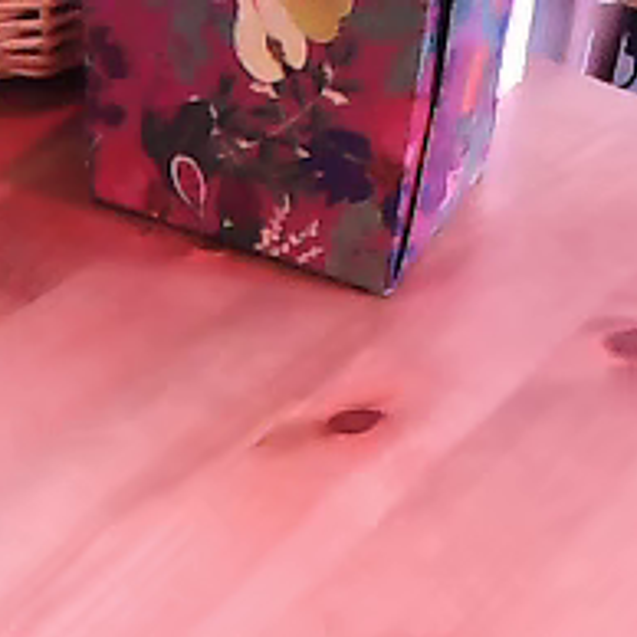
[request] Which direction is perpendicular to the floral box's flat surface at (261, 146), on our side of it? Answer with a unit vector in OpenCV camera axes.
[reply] x=-0.39, y=0.43, z=-0.82
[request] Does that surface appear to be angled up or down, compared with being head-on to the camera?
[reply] Down
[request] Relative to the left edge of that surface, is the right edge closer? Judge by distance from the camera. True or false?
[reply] True
